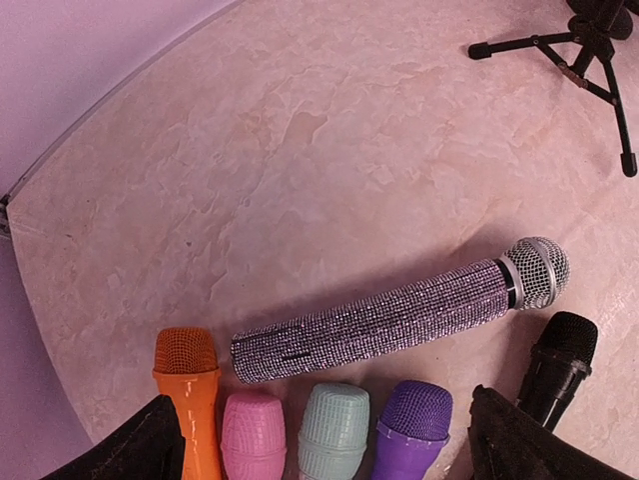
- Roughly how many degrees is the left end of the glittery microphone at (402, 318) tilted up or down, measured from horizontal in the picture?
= down by 18 degrees
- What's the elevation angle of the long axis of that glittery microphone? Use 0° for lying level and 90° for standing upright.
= 2 degrees
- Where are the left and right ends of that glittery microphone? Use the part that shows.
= (233, 364) and (566, 257)
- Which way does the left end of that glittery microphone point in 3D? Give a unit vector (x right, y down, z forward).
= x=-0.95, y=0.30, z=0.08
